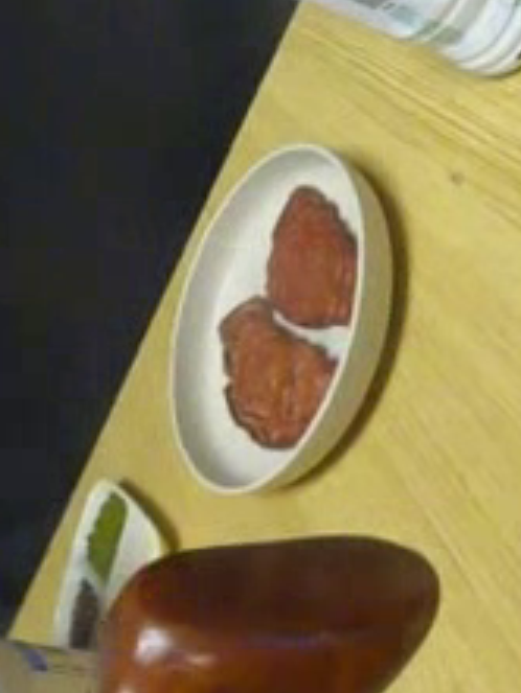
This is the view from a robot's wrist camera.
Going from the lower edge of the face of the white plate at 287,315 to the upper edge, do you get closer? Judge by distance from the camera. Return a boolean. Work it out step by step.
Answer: Normal (right, down, forward): x=-0.87, y=-0.16, z=-0.48
Result: false
